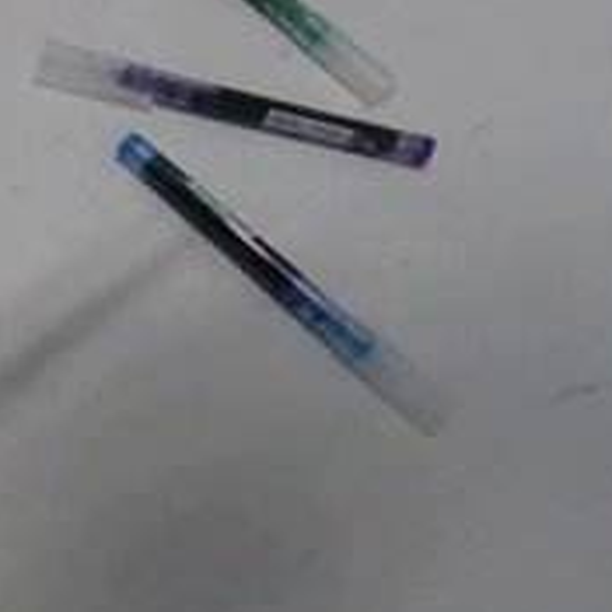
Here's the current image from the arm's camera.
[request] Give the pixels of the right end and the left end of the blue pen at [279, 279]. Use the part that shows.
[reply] [444, 423] and [122, 142]
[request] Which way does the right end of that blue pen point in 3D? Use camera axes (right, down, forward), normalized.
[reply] [0.72, 0.69, -0.07]
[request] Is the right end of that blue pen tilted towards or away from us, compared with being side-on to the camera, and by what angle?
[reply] 6° towards
